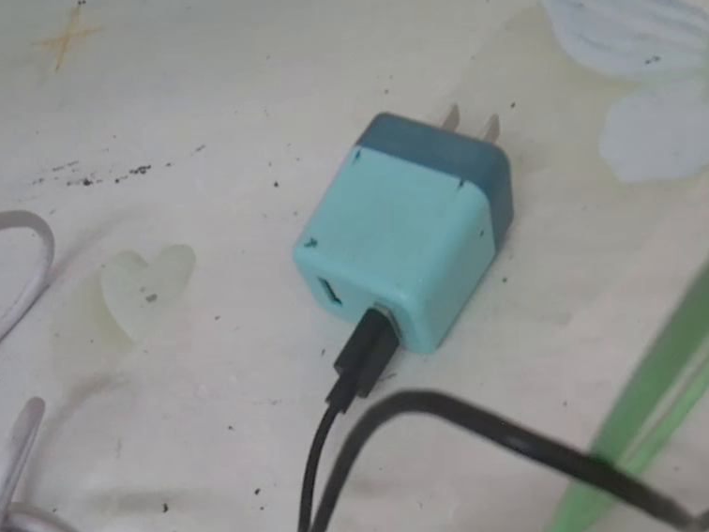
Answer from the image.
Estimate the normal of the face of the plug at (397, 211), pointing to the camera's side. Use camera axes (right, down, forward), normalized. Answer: (-0.29, -0.55, -0.78)
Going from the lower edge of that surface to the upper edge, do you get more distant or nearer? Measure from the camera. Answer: more distant
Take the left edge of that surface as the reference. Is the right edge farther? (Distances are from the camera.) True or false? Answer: false
